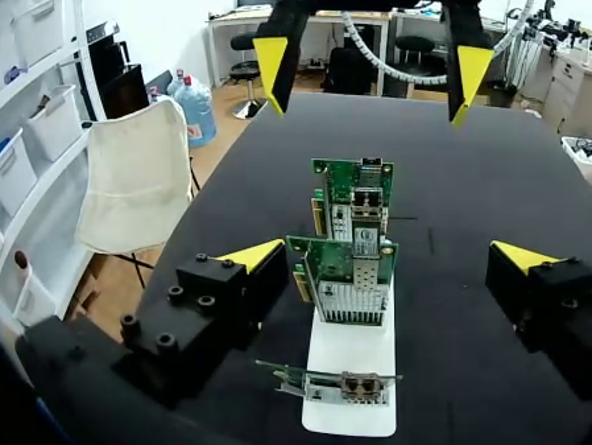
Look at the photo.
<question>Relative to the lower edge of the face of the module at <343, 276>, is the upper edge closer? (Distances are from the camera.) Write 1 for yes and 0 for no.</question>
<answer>1</answer>
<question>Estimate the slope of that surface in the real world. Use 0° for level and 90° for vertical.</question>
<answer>87°</answer>
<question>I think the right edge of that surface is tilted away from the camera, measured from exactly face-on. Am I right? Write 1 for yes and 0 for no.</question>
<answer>0</answer>
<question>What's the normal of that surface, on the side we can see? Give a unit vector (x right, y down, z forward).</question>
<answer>[-0.30, 0.72, -0.63]</answer>
